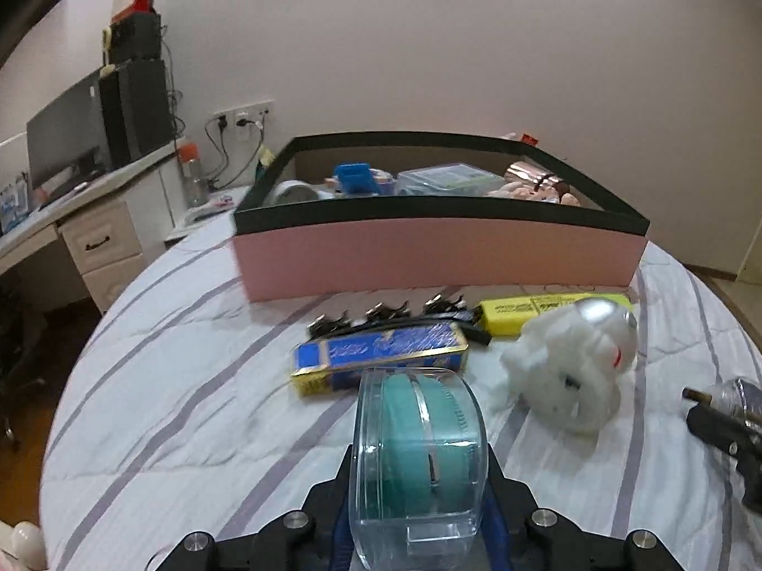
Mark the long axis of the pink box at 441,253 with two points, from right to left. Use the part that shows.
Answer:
646,261 and 235,274
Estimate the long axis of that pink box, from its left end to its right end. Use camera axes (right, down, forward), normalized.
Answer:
[1.00, -0.08, 0.05]
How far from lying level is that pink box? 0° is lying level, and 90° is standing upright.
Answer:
1°
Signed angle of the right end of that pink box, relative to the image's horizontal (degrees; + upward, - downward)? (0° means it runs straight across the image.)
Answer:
2
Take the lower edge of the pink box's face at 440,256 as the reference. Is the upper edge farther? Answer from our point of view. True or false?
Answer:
False
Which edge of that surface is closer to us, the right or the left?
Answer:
Left
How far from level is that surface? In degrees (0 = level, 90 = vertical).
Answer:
88°
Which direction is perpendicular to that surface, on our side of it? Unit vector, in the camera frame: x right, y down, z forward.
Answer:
[0.08, 0.53, -0.84]
